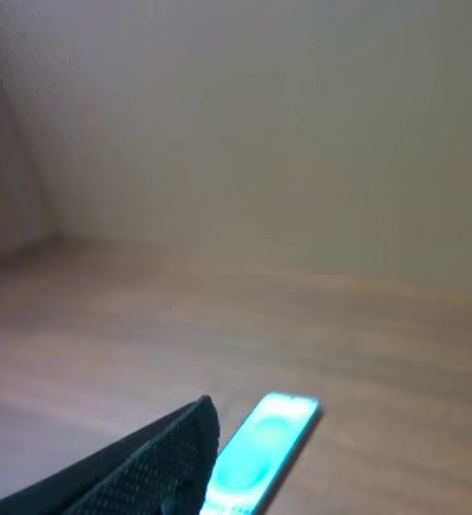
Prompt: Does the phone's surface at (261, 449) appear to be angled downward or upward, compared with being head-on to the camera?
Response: Up

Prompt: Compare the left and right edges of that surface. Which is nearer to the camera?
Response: Right

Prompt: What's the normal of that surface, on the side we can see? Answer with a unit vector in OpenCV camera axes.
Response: x=-0.21, y=-0.89, z=-0.40

